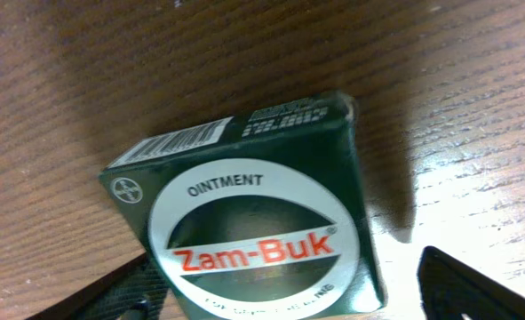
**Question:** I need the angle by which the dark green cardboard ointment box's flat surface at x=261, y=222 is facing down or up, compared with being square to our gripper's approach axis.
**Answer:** Up by 4°

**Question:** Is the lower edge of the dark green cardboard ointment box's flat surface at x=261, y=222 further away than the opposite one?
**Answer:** Yes

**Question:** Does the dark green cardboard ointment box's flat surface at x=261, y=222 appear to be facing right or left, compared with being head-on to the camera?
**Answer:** Left

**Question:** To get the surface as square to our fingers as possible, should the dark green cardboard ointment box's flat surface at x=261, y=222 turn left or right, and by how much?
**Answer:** Turn it right by 7°

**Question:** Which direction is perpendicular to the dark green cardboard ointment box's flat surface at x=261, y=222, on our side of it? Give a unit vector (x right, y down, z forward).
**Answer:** x=-0.20, y=0.37, z=-0.91

